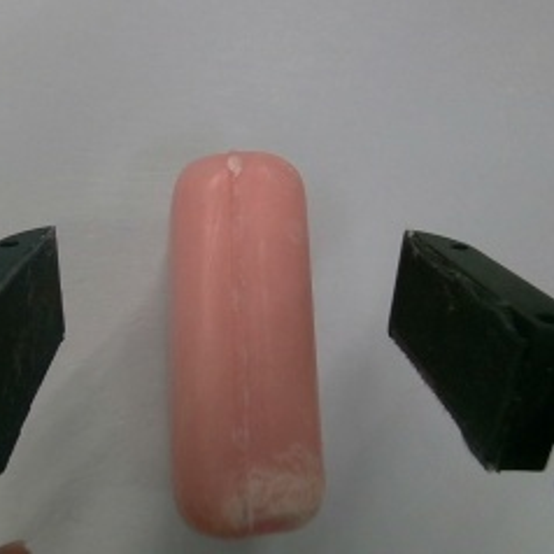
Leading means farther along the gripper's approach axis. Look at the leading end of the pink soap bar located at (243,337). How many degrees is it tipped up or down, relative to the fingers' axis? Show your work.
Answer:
Ends: upper (239,152); lower (246,537)
Axis, lower to upper (right, down, forward): [-0.03, -0.97, 0.24]
Fingers: [-0.15, -0.30, 0.94]
Result: Up by 58°
